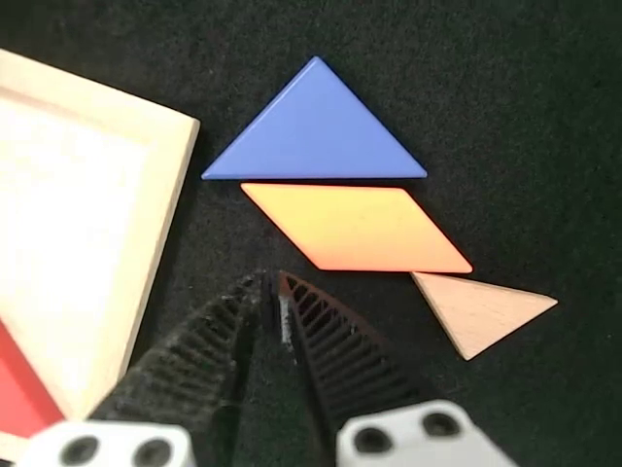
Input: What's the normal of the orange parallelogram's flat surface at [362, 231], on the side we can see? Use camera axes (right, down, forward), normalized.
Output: x=0.07, y=0.18, z=-0.98
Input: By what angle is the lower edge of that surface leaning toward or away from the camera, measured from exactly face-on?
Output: Away by 10°.
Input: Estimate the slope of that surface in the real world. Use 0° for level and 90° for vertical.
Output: 1°.
